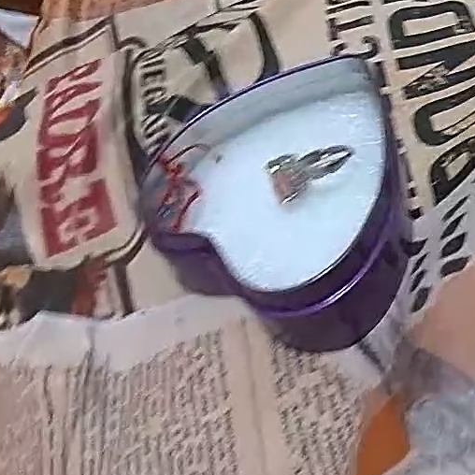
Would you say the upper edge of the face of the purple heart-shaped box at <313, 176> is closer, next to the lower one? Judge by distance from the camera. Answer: nope
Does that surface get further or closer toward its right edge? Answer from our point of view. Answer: closer
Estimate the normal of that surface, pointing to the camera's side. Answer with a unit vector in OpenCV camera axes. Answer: [-0.52, -0.56, -0.65]
